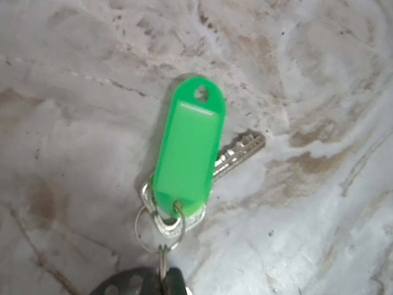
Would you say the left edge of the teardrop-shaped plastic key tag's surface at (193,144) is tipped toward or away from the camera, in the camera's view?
Toward the camera.
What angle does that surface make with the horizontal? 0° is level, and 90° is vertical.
5°.
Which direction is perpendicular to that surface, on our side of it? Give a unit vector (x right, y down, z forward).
(0.30, 0.03, -0.95)
